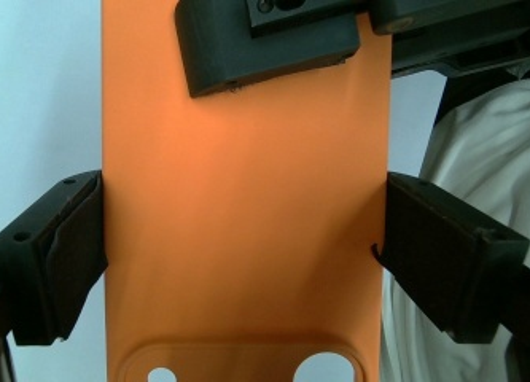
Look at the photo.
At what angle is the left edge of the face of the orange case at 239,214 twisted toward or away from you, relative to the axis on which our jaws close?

Toward me by 2 degrees.

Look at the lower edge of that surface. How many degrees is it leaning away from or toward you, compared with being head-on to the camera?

Away from me by 8 degrees.

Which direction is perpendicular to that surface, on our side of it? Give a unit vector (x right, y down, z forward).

(0.16, 0.07, -0.98)

